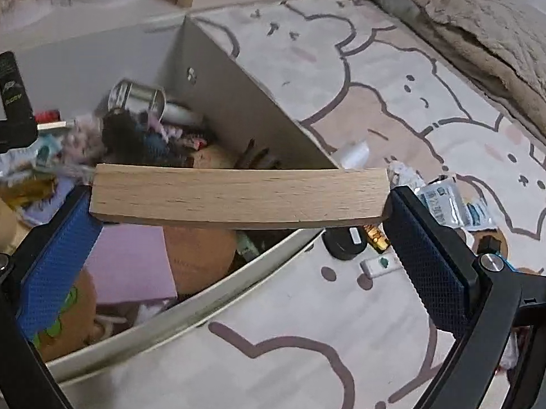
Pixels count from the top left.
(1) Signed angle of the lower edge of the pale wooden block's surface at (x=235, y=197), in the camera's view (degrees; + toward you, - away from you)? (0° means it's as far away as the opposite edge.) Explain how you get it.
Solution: Normal (right, down, forward): (0.13, -0.19, -0.97)
Result: 12
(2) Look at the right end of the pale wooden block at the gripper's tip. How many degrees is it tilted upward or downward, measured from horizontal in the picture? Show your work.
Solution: Ends: right (x=389, y=197); left (x=92, y=189)
Result: 1 deg down
